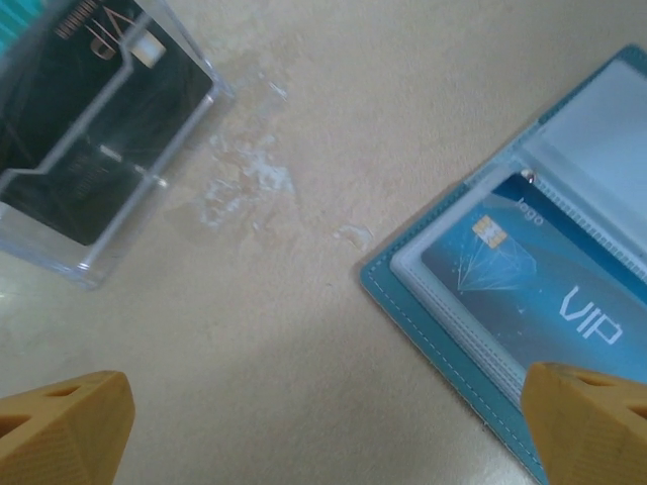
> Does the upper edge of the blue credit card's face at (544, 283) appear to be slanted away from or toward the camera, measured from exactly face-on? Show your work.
Normal (right, down, forward): x=-0.02, y=-0.29, z=-0.96
Result: away from the camera
